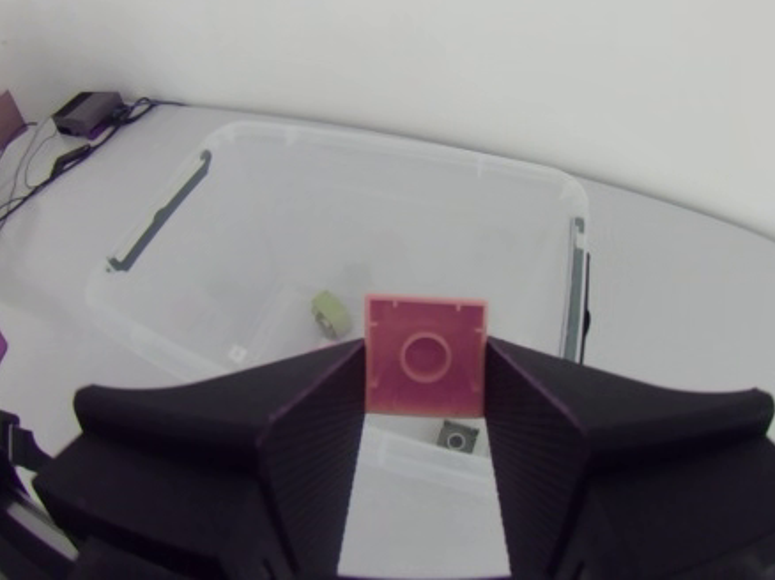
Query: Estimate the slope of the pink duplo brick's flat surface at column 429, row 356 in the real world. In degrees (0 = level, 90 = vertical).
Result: 38°
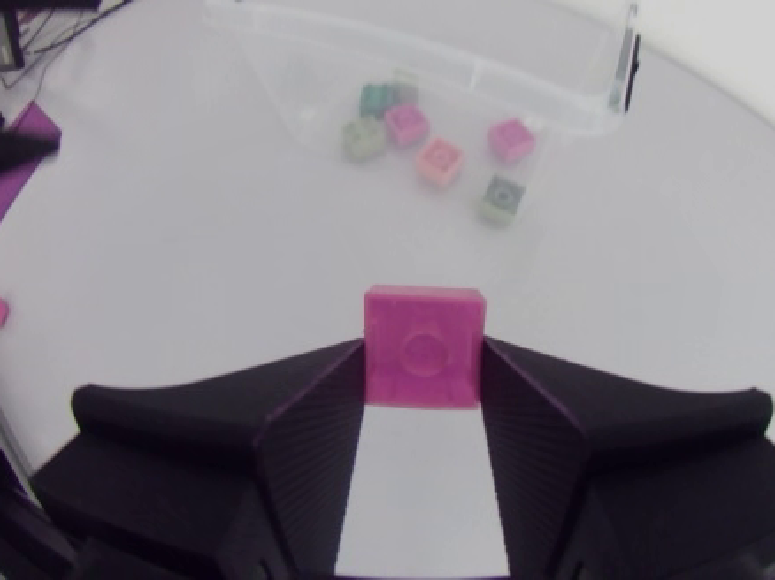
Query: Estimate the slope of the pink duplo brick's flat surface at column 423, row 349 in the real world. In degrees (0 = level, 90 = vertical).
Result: 29°
